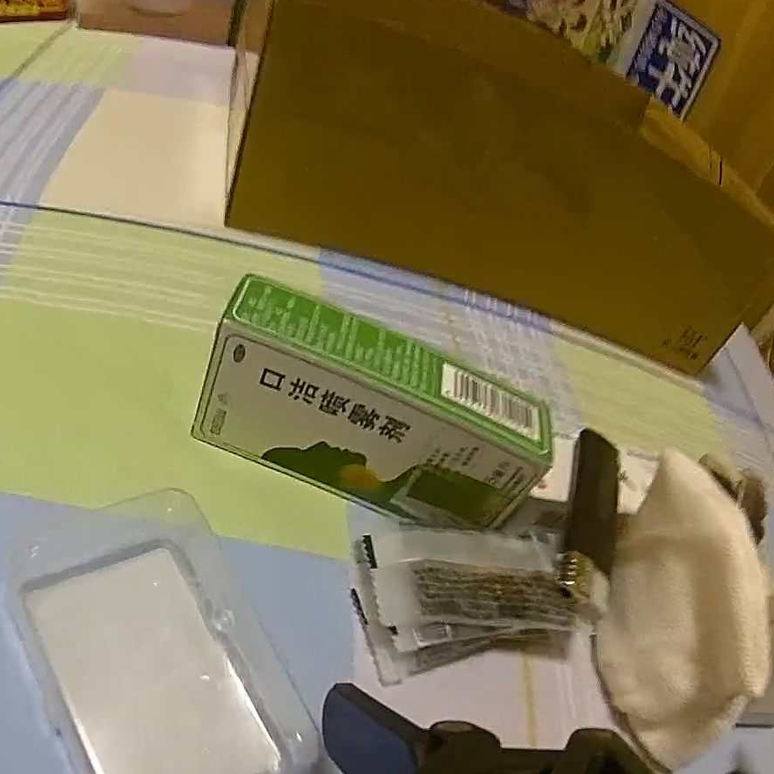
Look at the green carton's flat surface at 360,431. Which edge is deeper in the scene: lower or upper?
lower

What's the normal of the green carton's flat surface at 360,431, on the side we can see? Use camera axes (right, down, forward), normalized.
x=-0.09, y=0.60, z=-0.80

